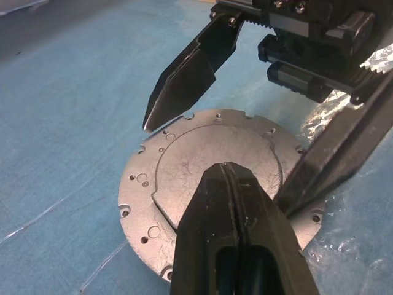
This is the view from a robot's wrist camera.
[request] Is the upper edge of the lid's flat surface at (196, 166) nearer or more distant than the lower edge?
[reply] more distant
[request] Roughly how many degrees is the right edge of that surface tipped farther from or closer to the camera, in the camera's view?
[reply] 9° closer to the camera
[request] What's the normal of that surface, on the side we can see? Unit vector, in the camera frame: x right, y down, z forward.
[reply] [-0.13, -0.60, -0.79]
